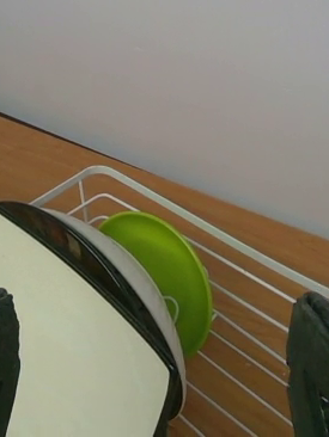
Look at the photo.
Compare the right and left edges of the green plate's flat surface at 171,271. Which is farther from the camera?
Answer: The left edge
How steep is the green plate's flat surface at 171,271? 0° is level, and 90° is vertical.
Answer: 67 degrees
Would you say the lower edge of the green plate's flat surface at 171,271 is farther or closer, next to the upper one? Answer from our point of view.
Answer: Farther
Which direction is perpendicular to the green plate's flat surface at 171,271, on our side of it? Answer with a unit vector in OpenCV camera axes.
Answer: (-0.53, 0.17, -0.83)
